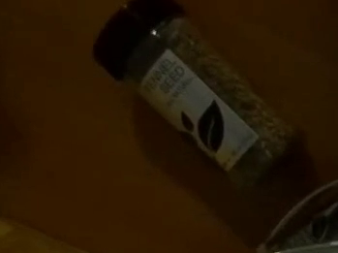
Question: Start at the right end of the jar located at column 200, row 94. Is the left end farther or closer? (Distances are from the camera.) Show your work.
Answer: Ends: left column 113, row 15; right column 276, row 164
Axis, right to left (right, down, forward): x=-0.73, y=-0.66, z=0.17
Result: Farther.

